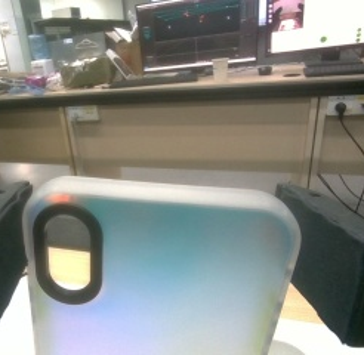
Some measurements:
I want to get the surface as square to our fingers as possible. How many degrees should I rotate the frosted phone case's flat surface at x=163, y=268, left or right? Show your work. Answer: Normal (right, down, forward): x=0.13, y=0.32, z=-0.94
Fingers: x=-0.18, y=-0.31, z=0.93
Result: turn it right by 3 degrees
